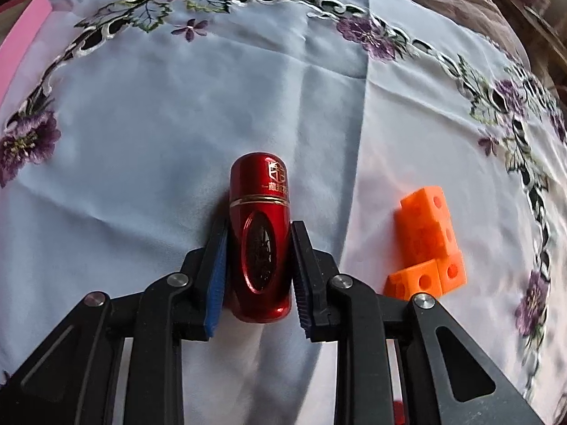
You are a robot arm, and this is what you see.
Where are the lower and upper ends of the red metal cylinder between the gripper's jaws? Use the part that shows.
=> (261, 322) and (259, 152)
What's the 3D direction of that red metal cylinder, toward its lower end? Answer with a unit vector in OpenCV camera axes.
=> [0.03, 0.98, -0.17]
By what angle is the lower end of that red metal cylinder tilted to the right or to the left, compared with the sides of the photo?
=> to the right by 1 deg
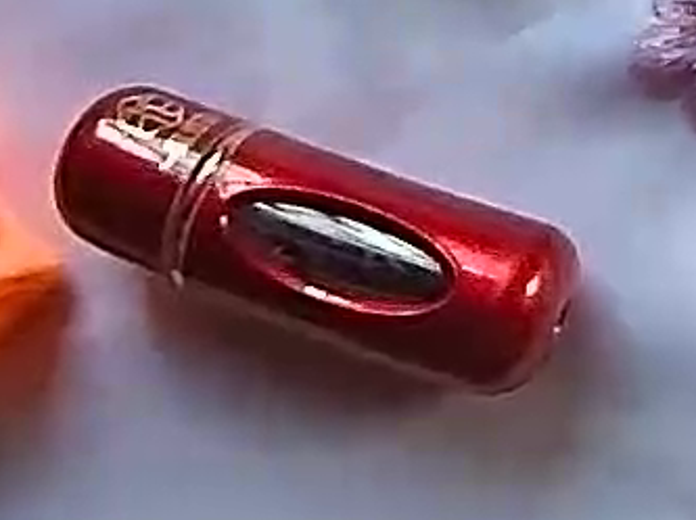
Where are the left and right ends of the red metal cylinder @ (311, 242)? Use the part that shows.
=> (67, 138) and (561, 326)
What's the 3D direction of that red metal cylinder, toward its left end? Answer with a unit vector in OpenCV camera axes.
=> [-0.89, -0.38, 0.26]
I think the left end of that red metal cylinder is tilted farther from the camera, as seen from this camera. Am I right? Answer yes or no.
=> yes
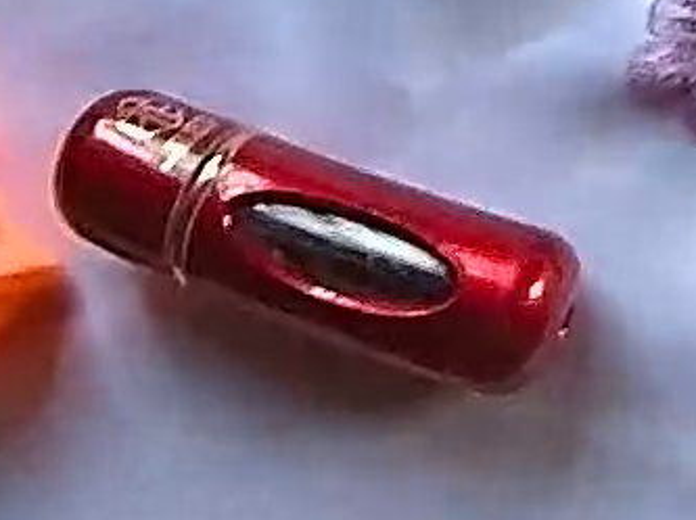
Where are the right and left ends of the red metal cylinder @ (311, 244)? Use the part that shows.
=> (566, 326) and (65, 139)
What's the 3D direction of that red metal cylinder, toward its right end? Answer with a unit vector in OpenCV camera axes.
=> [0.90, 0.36, -0.25]
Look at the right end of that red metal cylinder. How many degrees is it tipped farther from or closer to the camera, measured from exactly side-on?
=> closer to the camera by 17 deg
